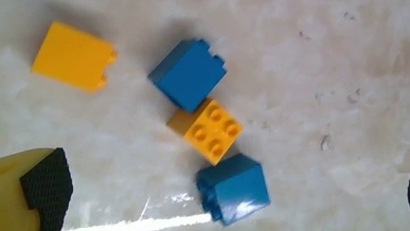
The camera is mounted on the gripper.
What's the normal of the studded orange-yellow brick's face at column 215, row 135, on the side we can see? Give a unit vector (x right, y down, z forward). (0.36, 0.17, -0.92)
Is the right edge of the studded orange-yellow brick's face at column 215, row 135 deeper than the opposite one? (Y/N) Y
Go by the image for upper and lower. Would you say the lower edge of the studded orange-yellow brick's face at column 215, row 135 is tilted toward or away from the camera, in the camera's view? Away
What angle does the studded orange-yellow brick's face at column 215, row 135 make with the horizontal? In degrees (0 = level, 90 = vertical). 1 deg
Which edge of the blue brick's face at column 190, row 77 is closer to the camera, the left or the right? Left
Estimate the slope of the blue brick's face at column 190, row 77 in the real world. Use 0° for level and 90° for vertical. 1 deg
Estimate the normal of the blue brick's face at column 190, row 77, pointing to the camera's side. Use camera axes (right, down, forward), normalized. (0.35, 0.16, -0.92)
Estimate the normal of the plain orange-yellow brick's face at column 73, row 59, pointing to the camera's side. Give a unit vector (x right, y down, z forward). (0.35, 0.16, -0.92)
